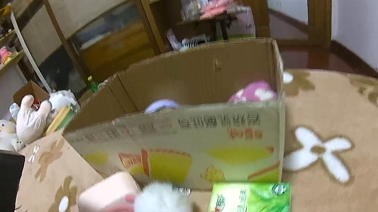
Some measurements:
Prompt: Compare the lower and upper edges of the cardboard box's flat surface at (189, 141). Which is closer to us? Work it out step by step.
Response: Normal (right, down, forward): [-0.27, 0.60, -0.75]
Result: Upper.

